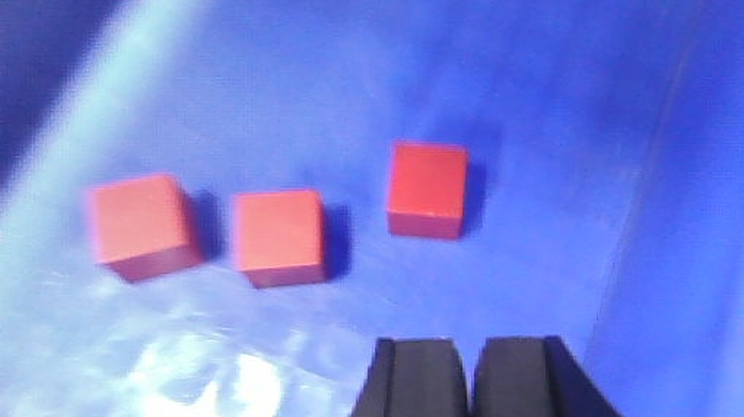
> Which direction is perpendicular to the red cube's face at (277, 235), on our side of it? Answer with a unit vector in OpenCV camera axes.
[-0.02, -0.32, -0.95]
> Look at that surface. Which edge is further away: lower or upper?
Upper
